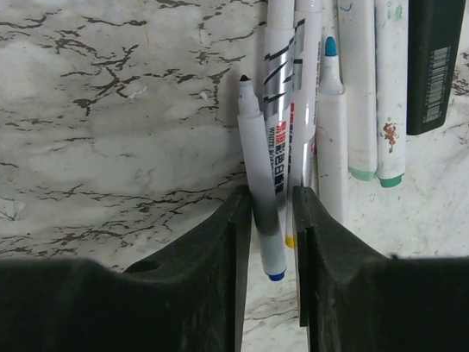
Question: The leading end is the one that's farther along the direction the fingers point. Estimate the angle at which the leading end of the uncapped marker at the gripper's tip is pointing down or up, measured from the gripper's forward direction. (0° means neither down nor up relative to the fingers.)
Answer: up by 67 degrees

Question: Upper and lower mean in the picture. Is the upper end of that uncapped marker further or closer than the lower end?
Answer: closer

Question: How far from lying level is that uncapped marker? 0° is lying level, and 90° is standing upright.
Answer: 3 degrees

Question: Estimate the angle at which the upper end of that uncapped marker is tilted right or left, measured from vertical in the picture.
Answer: left by 9 degrees

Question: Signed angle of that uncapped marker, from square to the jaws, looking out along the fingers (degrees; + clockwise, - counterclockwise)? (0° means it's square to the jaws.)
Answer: -6

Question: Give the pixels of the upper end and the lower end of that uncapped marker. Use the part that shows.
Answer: [243, 75] and [277, 280]

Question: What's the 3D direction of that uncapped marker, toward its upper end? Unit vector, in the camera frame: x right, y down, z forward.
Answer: [-0.17, -0.85, -0.50]

